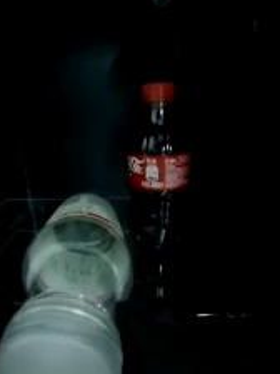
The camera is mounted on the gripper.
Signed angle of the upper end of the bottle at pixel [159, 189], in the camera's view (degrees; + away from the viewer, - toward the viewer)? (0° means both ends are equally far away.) -19
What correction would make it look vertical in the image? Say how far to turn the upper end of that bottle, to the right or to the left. 0 degrees
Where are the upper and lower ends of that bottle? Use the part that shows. [156, 82] and [154, 297]
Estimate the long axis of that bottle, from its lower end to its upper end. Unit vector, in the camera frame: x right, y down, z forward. [-0.01, -0.97, -0.26]
